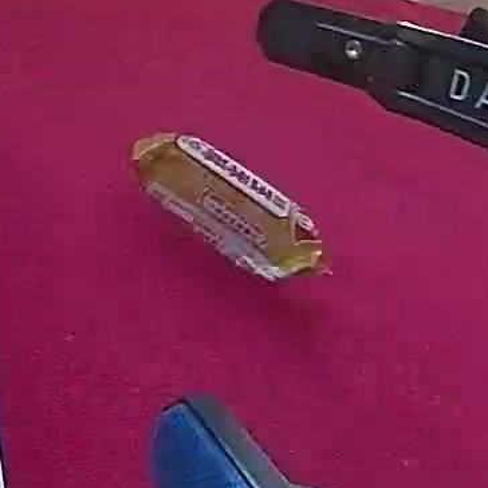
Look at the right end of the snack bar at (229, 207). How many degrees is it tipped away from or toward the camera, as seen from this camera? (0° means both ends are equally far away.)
5 deg toward.

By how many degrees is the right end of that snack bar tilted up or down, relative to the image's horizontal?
36 deg down.

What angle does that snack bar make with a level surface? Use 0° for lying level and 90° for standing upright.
0 deg.

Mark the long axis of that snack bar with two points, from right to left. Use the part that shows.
(319, 276) and (135, 141)

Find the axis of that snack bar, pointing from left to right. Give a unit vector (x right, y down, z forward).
(0.81, 0.58, -0.05)

